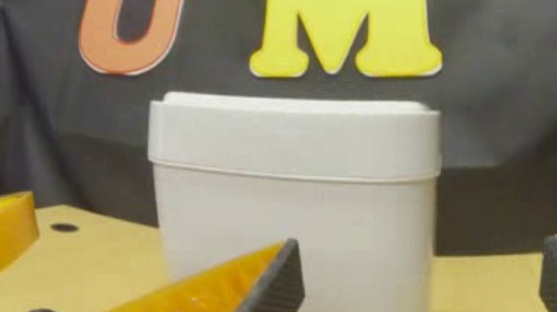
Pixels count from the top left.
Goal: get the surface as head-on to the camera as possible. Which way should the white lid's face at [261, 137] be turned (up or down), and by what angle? Turn it 6 deg up.
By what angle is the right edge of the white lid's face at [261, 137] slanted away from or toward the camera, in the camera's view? 17 deg toward the camera.
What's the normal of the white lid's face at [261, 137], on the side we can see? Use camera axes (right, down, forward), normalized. [-0.25, 0.14, -0.96]
